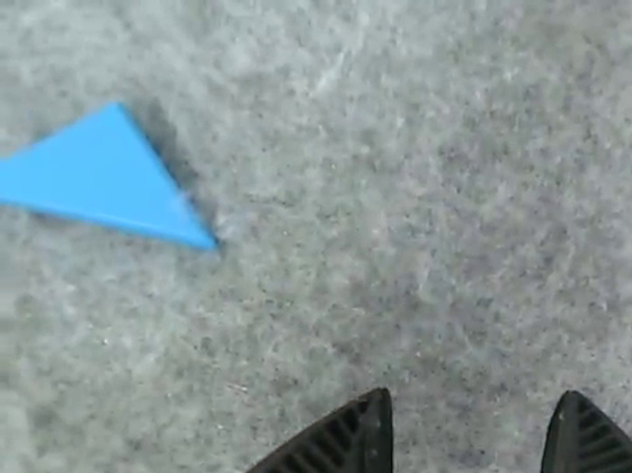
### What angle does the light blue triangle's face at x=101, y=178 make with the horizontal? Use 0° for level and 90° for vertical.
3°

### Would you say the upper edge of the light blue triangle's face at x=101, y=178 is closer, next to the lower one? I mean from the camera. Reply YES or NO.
NO

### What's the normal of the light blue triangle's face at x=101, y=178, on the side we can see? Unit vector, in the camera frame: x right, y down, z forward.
[-0.02, -0.15, -0.99]

